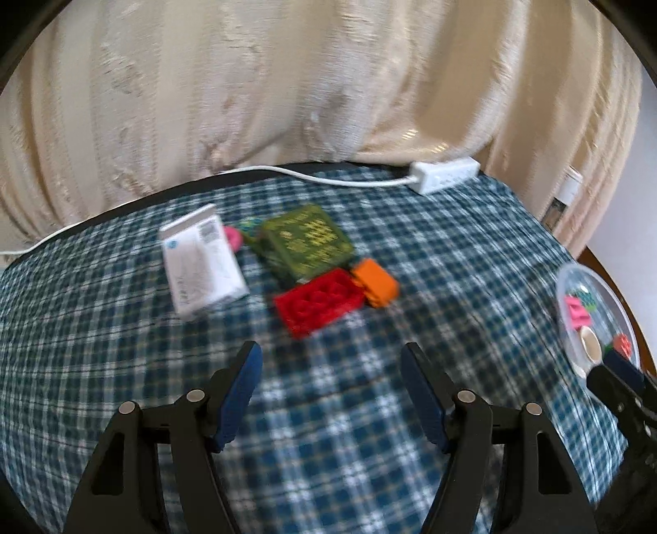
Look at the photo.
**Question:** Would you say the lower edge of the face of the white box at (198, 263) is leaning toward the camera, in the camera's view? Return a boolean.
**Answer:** True

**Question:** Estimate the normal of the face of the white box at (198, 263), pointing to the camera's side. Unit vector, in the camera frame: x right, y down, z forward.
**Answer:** x=0.06, y=-0.47, z=-0.88

